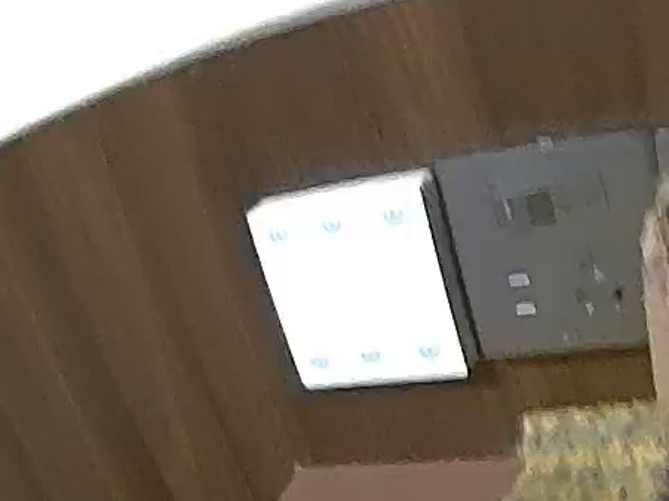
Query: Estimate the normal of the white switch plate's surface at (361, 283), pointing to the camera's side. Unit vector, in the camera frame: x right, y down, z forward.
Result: x=-0.45, y=0.41, z=-0.79
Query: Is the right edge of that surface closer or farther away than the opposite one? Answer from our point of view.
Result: closer
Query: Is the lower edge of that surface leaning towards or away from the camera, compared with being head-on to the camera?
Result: away from the camera
